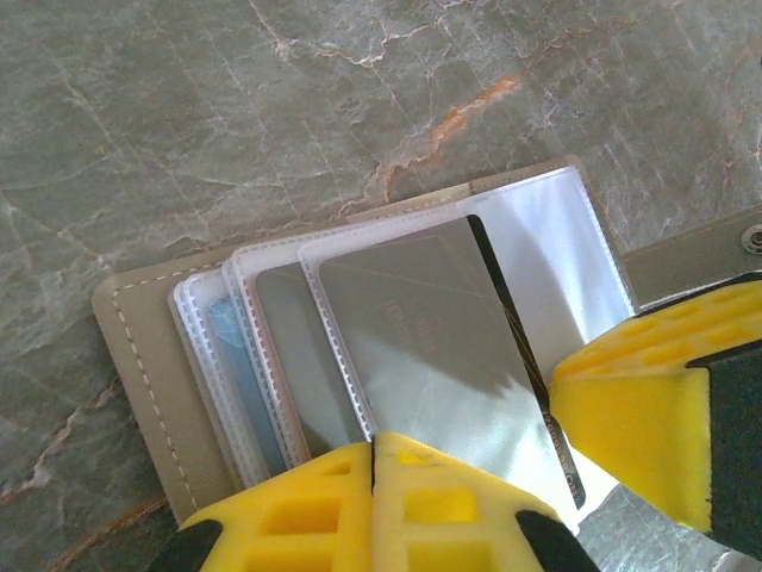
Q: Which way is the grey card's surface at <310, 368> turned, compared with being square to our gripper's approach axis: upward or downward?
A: Up
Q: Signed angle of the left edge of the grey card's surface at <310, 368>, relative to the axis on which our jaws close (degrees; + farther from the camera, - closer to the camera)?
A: -29
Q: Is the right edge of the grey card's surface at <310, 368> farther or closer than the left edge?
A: Farther
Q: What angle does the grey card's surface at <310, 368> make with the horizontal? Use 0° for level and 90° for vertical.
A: 3 degrees
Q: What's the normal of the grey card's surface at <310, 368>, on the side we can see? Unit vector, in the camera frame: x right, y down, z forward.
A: [0.47, -0.18, -0.87]
